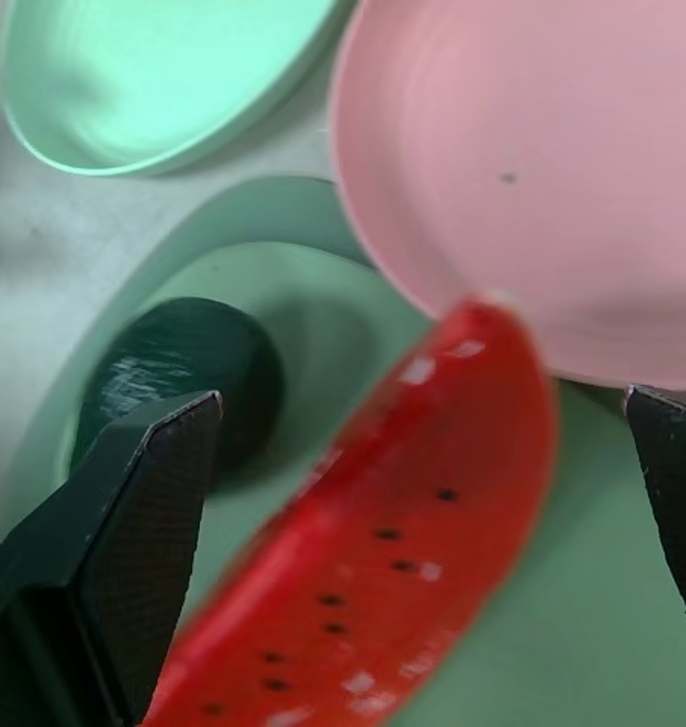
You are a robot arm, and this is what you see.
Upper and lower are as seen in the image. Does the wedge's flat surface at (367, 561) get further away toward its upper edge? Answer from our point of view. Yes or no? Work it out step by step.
Normal (right, down, forward): [0.35, 0.41, -0.84]
Result: no
